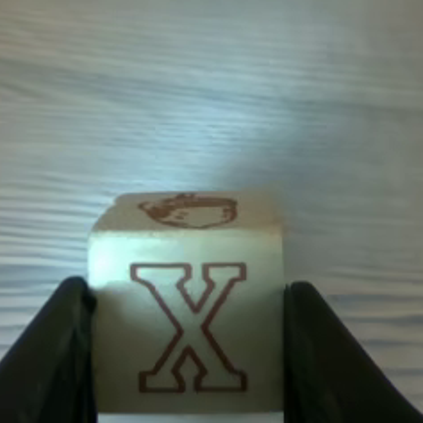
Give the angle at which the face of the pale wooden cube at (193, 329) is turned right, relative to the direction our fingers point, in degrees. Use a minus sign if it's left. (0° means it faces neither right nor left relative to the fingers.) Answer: 0
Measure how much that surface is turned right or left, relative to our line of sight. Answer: left by 1°
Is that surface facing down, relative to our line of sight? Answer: yes
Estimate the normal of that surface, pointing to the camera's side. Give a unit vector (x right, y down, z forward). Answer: [0.01, 0.14, -0.99]
